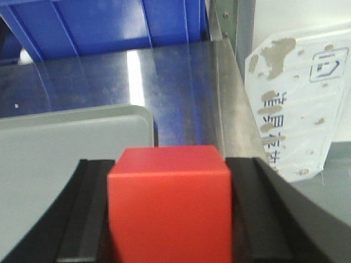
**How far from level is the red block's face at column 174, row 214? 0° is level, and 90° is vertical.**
51 degrees.

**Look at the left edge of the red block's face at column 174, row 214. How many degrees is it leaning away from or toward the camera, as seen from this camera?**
5 degrees toward.

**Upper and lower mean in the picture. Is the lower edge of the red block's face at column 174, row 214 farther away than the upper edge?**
Yes.

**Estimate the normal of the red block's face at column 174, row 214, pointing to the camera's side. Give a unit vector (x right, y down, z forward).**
(0.09, 0.22, -0.97)

